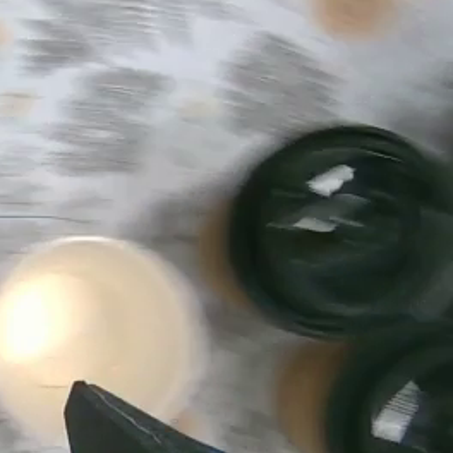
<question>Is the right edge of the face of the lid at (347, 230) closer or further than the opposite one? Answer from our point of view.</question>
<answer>further</answer>
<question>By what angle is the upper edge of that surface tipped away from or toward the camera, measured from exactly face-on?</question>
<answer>8° away</answer>
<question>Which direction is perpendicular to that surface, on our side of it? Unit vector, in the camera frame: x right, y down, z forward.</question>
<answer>(0.32, -0.13, -0.94)</answer>
